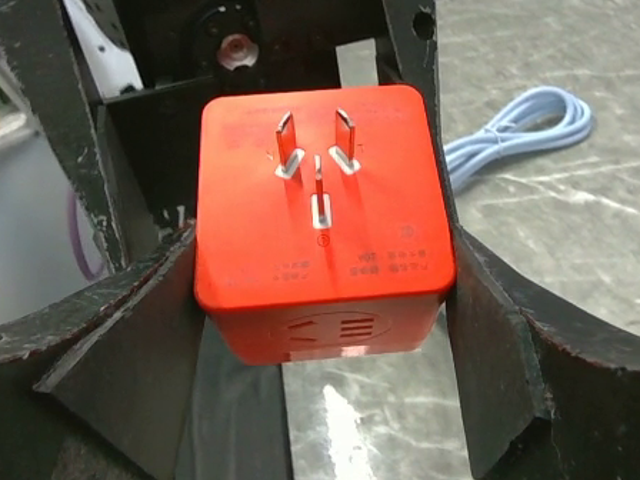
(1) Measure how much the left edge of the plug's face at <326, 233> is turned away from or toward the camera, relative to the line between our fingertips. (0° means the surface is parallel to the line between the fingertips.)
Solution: 0 deg.
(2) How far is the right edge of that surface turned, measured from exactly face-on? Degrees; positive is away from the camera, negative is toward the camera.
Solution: -2
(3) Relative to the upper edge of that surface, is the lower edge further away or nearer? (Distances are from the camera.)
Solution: Nearer.
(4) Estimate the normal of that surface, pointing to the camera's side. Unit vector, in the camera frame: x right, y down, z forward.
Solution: [-0.04, -0.41, -0.91]
